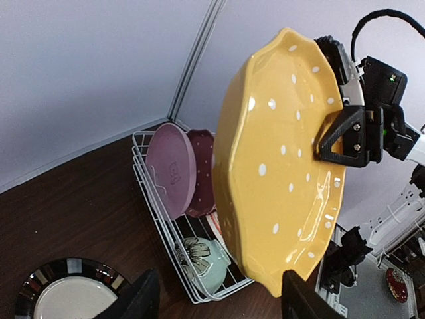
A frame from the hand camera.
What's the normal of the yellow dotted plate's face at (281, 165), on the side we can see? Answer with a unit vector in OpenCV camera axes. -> (0.68, 0.07, -0.73)
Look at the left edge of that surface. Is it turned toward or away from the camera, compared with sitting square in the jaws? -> toward
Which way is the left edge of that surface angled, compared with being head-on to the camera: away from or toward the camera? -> toward
